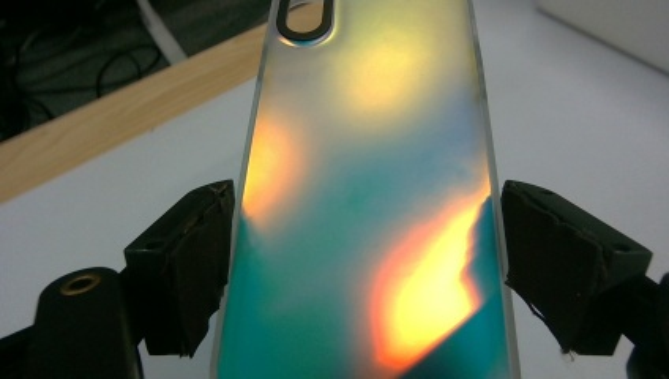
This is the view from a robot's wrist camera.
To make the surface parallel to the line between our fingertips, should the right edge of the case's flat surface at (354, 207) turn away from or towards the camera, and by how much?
Turn it away from the camera by 1 degree
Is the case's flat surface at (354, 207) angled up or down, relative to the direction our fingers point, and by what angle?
Up by 37 degrees
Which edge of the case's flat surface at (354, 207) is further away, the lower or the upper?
Upper
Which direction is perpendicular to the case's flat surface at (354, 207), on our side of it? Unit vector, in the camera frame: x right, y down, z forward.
[-0.03, -0.32, -0.95]
